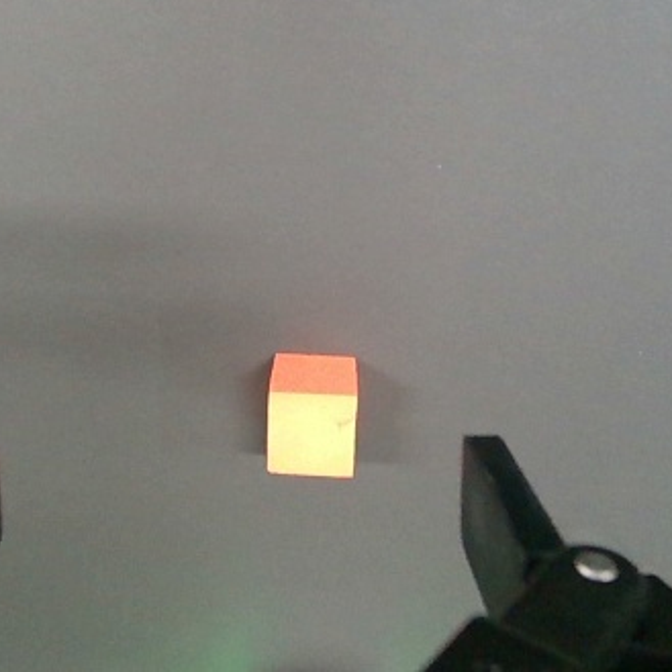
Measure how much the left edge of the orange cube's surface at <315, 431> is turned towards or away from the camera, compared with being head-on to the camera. 4 degrees away
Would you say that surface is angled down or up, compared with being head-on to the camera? down
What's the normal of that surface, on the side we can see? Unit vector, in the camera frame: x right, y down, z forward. (-0.04, 0.38, -0.92)
